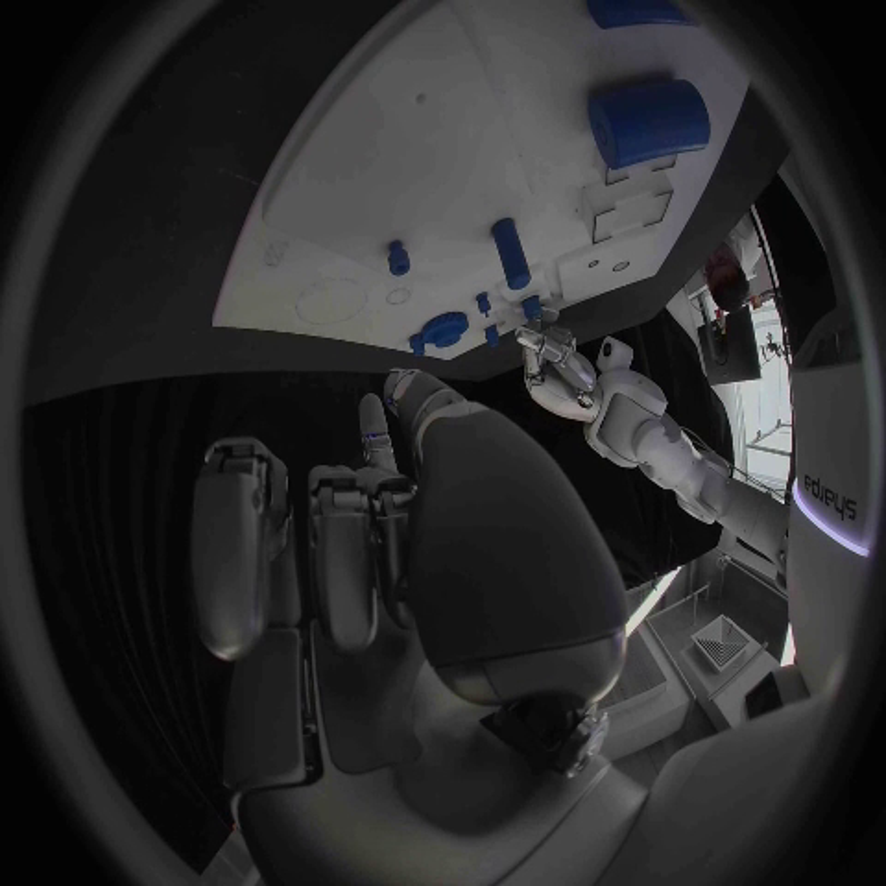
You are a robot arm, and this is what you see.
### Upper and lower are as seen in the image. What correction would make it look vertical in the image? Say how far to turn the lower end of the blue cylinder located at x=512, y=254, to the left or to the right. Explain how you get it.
Ends: lower x=522, y=288; upper x=500, y=219
Result: turn it 17° to the left

